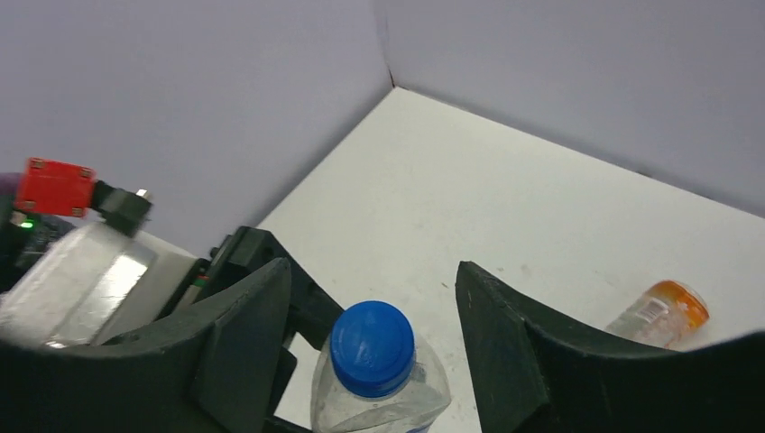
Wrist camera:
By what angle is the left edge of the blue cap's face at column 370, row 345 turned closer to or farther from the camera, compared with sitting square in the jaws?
6° farther

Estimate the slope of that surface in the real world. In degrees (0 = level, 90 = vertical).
11°

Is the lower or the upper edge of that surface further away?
upper

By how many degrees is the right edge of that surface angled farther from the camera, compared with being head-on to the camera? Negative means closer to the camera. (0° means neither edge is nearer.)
-7

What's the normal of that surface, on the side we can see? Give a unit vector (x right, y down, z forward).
[-0.09, -0.46, -0.88]

